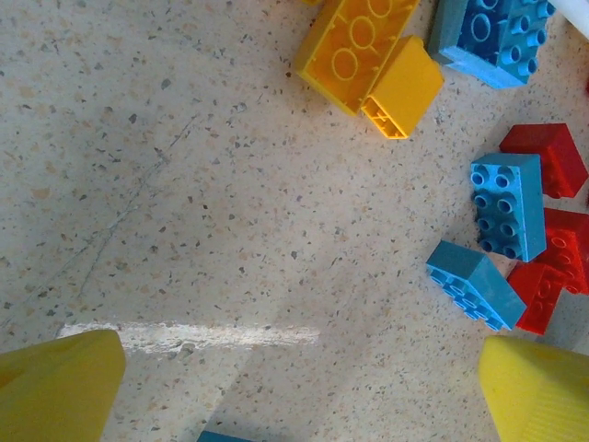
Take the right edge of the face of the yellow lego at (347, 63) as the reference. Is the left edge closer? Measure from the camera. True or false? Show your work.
Normal (right, down, forward): (0.41, 0.11, -0.91)
Result: true
